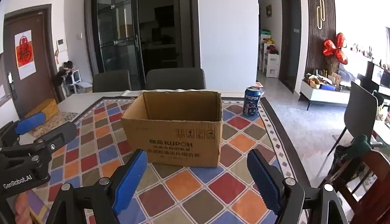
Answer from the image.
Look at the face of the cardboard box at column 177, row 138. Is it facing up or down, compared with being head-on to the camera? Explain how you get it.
Normal (right, down, forward): [-0.12, 0.54, -0.84]
Result: down
